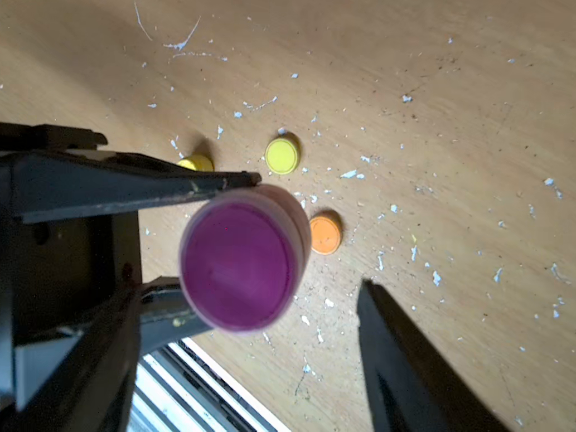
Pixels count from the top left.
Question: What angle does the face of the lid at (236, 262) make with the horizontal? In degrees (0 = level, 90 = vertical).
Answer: 12 degrees.

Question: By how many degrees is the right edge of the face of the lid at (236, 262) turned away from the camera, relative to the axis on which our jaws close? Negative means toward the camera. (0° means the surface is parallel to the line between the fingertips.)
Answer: -9

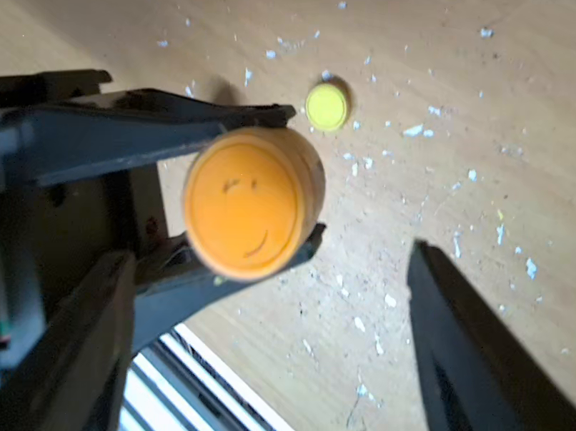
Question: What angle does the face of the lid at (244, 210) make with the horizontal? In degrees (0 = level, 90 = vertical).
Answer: 12 degrees.

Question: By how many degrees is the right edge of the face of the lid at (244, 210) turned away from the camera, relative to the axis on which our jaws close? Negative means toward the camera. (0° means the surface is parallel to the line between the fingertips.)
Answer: -11

